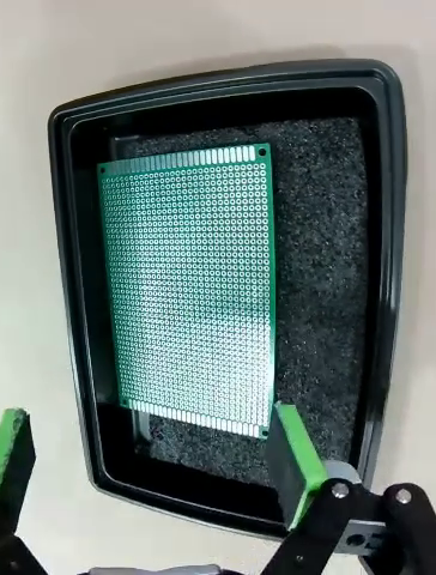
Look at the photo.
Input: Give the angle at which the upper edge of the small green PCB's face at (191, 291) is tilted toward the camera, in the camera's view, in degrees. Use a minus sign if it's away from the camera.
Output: 13
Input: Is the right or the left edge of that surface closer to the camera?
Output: Right.
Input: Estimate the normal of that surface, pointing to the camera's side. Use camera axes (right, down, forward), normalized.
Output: (-0.32, 0.20, -0.92)
